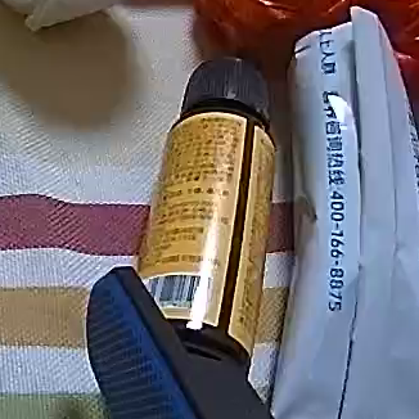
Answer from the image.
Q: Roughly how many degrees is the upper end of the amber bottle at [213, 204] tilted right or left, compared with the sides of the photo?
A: 8° right.
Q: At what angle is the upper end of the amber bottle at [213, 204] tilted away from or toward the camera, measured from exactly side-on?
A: 42° away from the camera.
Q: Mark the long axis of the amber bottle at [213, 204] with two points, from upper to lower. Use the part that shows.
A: [228, 59] and [189, 348]
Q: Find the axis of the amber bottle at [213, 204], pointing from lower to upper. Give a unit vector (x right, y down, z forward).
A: (0.10, -0.76, 0.64)
